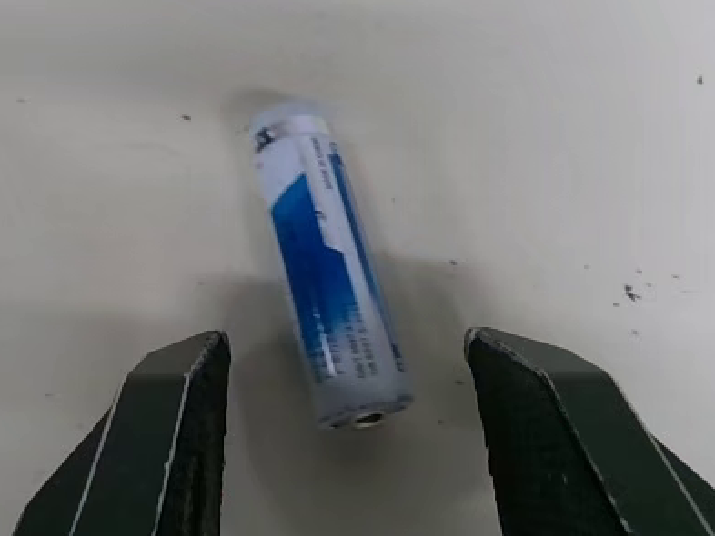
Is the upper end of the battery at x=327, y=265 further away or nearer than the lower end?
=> Further away
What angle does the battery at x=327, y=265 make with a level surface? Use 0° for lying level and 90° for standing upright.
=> 2°
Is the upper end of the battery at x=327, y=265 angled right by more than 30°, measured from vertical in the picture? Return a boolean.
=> False
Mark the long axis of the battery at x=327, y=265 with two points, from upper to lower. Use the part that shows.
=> x=285, y=103 and x=369, y=426
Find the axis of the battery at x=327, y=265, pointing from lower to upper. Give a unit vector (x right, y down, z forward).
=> (-0.25, -0.90, 0.35)
